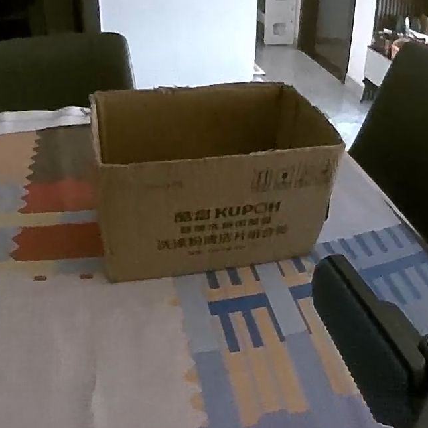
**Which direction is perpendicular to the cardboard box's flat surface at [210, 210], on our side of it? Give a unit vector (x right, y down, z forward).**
[0.23, 0.67, -0.71]

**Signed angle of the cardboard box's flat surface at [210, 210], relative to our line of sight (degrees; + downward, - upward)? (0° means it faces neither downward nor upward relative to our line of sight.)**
42

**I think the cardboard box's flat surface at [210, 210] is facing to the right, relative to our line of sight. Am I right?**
Yes

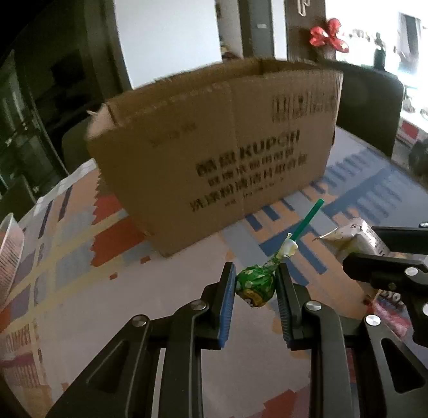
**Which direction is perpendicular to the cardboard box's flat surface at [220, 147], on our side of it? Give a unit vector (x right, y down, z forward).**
[0.39, 0.64, -0.66]

